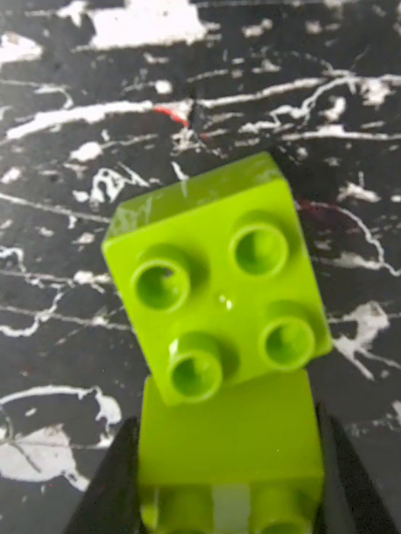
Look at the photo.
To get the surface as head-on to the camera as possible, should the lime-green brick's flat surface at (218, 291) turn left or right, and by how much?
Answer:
turn it 4 deg left
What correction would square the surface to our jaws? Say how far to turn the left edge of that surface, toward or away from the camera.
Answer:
turn it 6 deg away from the camera
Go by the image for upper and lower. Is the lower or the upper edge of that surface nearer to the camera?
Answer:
the upper edge
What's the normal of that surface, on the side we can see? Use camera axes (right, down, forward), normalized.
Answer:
x=0.03, y=0.34, z=-0.94
